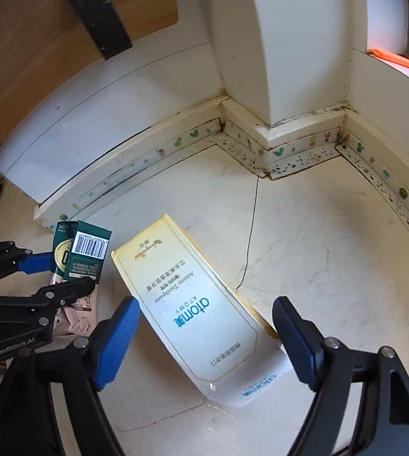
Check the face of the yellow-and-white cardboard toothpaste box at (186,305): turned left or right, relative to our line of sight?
Left.
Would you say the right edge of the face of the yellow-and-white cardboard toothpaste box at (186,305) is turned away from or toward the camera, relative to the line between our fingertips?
Toward the camera.
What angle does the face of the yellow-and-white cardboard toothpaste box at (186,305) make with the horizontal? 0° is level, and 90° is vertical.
4°.
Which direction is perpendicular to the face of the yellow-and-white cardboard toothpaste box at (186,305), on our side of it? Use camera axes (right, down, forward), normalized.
(-0.18, -0.45, -0.87)
